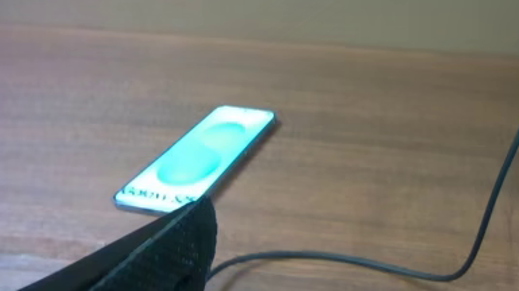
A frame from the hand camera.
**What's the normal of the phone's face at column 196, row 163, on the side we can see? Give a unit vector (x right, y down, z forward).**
[-0.16, -0.81, -0.57]

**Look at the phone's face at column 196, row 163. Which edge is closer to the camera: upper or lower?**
the lower edge

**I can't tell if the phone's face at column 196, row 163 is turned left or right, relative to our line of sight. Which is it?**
left

